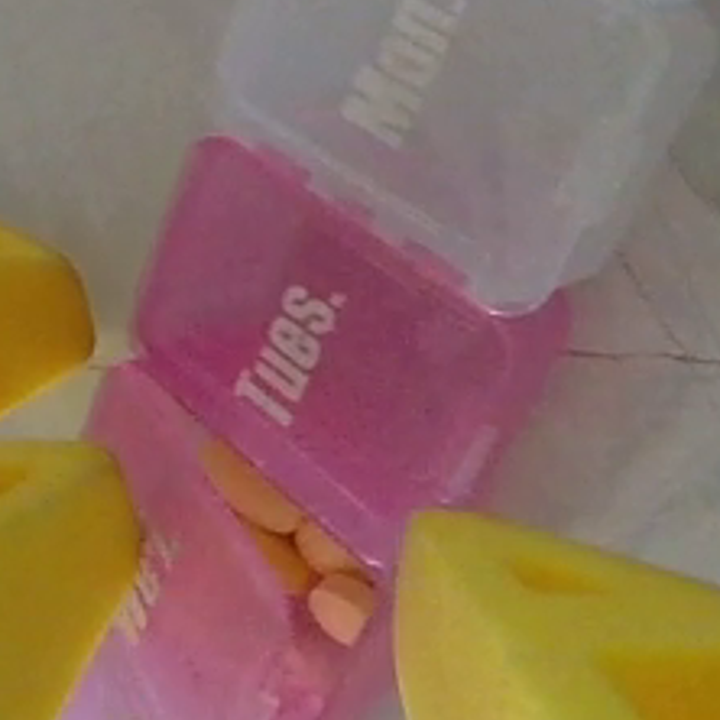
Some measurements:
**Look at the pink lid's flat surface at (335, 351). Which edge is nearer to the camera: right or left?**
The right edge.

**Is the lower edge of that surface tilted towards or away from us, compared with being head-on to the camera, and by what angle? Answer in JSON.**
{"direction": "away", "degrees": 13}

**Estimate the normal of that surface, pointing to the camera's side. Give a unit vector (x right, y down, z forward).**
(-0.57, 0.18, -0.80)

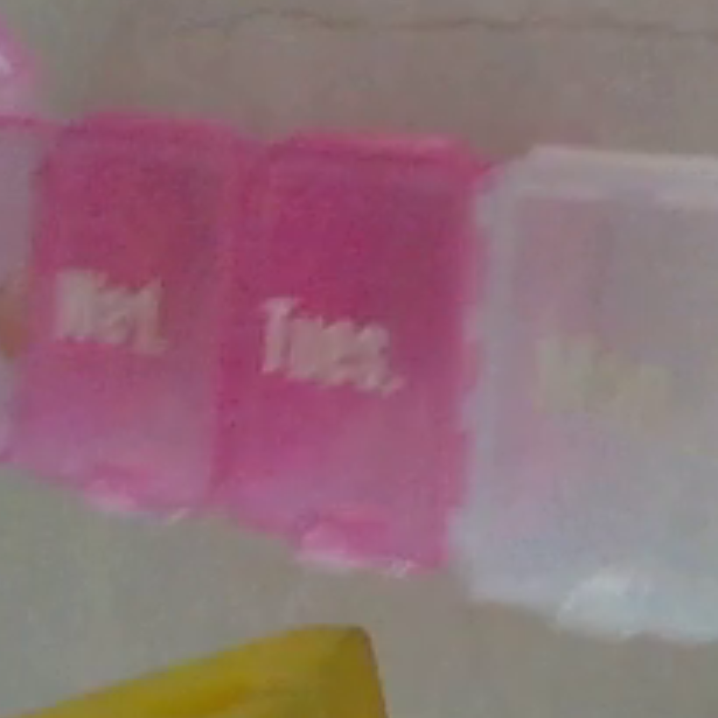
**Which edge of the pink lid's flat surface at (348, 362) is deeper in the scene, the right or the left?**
The left edge.

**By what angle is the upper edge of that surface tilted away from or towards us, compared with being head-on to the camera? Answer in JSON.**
{"direction": "towards", "degrees": 3}

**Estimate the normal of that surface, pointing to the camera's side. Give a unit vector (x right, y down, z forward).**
(-0.63, 0.03, -0.78)

